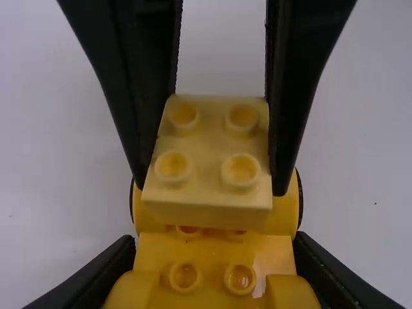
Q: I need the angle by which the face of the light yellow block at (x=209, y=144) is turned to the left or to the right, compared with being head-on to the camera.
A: 4 degrees to the left
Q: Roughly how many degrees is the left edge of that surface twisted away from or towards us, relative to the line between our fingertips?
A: 3 degrees away from us
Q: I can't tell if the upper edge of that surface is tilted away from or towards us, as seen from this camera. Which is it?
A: away from us
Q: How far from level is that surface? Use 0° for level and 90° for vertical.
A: 8 degrees
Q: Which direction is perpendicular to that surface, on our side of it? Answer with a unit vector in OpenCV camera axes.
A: [-0.08, -0.46, -0.89]
